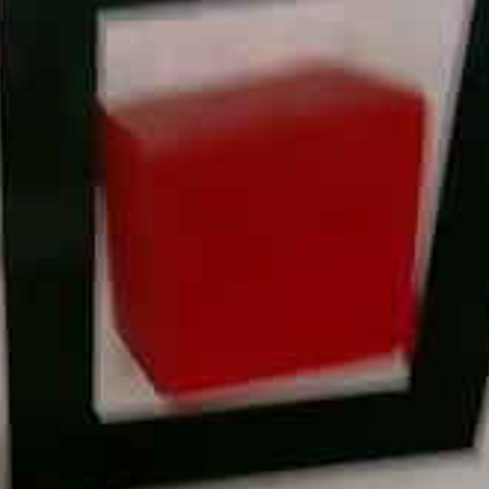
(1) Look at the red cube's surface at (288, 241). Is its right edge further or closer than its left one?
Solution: further
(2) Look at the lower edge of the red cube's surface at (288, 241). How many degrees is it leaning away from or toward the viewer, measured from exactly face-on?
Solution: away from the viewer by 14 degrees
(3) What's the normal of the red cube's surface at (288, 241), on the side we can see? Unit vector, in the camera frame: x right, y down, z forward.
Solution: (0.30, 0.23, -0.93)
